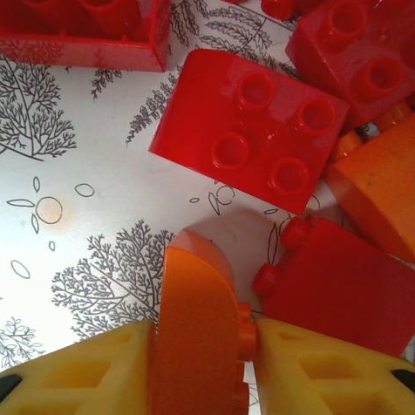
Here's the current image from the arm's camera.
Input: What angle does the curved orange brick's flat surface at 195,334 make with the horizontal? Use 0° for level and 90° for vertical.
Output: 1 degree.
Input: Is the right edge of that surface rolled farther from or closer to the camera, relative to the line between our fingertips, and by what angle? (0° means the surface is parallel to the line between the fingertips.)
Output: Closer by 2 degrees.
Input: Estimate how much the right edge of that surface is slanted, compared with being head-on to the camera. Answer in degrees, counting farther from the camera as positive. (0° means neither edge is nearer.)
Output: -3
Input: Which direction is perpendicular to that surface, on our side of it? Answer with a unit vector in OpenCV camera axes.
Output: [-0.02, 0.06, -1.00]
